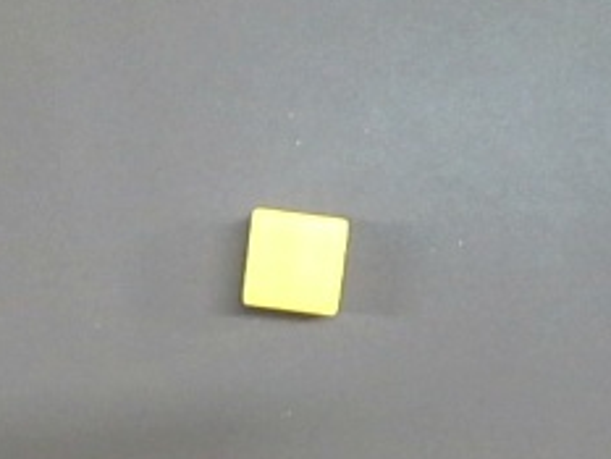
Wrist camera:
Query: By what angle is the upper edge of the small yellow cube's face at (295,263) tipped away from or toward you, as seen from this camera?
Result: toward by 3°
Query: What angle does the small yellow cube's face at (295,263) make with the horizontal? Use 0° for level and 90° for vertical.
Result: 6°
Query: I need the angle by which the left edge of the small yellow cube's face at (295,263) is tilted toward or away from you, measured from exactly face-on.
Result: toward by 4°
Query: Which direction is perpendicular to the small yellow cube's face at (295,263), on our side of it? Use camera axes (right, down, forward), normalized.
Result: (0.08, 0.02, -1.00)
